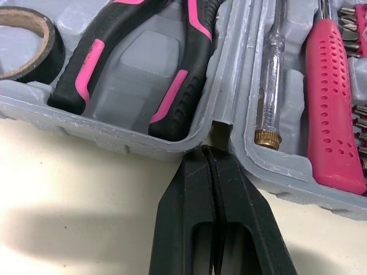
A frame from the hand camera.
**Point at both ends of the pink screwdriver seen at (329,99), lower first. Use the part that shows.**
(338,193) and (319,0)

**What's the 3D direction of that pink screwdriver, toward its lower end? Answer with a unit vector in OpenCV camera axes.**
[-0.22, 0.86, -0.45]

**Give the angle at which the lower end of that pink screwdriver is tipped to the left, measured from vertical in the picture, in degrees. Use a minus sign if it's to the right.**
-6

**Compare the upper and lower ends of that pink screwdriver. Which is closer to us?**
the lower end

